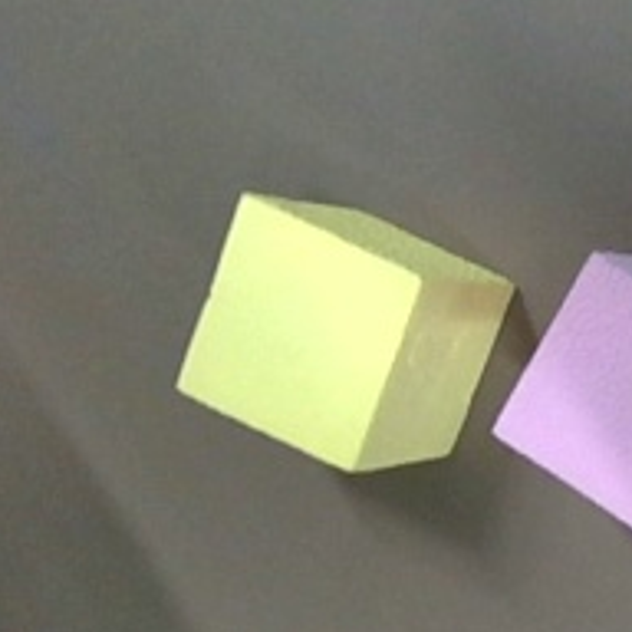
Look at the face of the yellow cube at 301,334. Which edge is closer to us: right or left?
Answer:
Right
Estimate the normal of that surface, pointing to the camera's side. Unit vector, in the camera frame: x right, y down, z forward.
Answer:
[-0.53, 0.02, -0.84]
